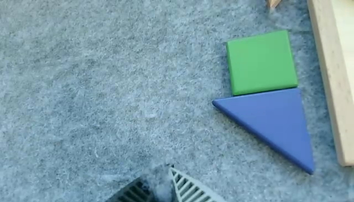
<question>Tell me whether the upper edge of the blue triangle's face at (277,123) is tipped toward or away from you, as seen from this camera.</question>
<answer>Away</answer>
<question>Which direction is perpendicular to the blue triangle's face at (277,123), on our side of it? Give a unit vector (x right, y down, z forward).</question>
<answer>[-0.26, -0.31, -0.91]</answer>
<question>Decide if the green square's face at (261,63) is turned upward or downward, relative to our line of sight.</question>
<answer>Up</answer>
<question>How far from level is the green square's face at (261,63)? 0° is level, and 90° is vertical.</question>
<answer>1 deg</answer>
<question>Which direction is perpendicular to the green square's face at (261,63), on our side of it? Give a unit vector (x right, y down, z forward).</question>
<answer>[-0.26, -0.31, -0.91]</answer>
